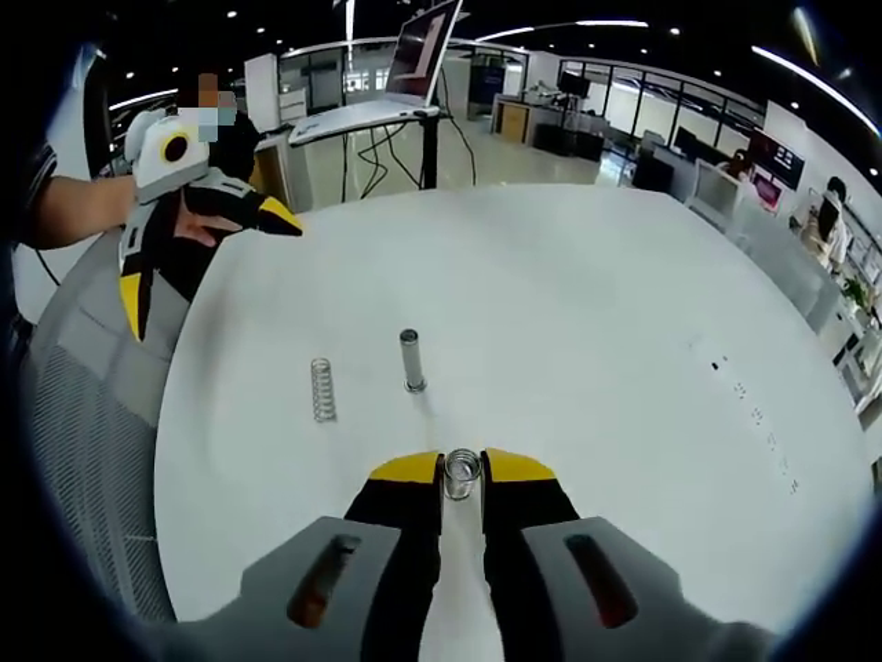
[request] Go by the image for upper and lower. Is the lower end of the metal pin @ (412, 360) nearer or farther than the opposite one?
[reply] Farther
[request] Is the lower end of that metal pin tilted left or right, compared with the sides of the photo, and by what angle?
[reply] Right by 8 deg
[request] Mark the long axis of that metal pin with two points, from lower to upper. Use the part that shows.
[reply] (416, 392) and (407, 329)
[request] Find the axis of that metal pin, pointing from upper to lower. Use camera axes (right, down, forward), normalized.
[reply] [0.01, 0.67, 0.75]
